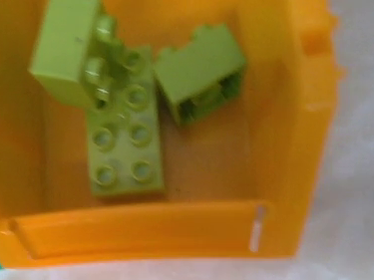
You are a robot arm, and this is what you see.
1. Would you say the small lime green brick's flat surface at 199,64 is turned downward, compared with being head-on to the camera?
no
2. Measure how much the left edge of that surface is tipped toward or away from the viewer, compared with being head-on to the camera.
away by 1°
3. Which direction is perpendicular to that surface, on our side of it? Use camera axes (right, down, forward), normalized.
[-0.04, -0.26, -0.97]
